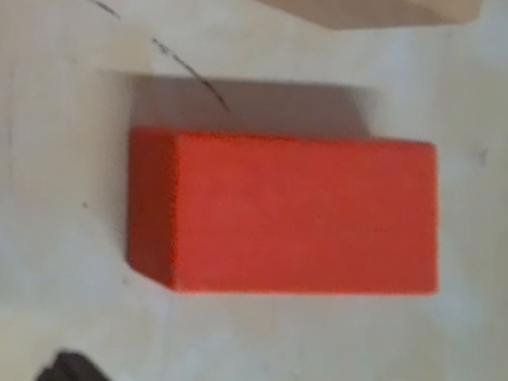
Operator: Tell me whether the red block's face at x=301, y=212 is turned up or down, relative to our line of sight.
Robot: Down.
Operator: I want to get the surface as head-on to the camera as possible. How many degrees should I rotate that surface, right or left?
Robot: Turn it 45° left.
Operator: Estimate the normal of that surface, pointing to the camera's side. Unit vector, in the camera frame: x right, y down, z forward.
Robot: (0.67, 0.13, -0.73)
